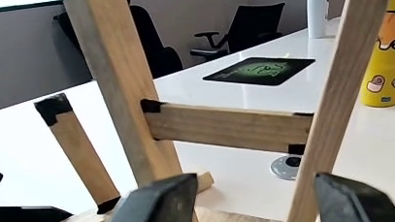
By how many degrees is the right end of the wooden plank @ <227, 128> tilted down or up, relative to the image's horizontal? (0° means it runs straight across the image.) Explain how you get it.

Ends: right <310, 135>; left <141, 119>
Result: Down by 6 degrees

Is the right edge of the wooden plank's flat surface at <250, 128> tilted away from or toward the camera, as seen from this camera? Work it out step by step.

Normal (right, down, forward): [-0.48, 0.22, -0.85]
Result: Toward the camera

